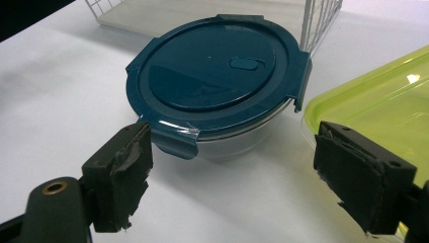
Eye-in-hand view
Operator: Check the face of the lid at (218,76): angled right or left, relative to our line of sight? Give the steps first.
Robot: Normal (right, down, forward): (-0.16, -0.58, -0.80)
Result: Left
